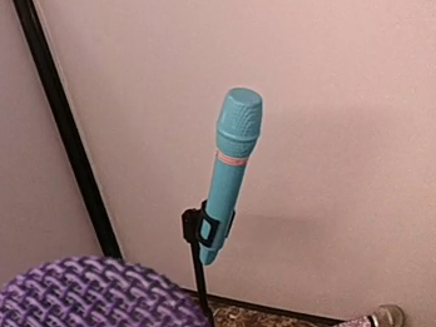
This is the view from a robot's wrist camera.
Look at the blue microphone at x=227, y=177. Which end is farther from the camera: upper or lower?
Lower
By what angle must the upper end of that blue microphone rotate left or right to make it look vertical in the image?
Turn it left by 13°
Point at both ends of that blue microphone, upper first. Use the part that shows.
x=246, y=88 and x=205, y=265
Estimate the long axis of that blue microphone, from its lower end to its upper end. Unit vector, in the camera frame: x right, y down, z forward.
x=0.17, y=-0.79, z=-0.59
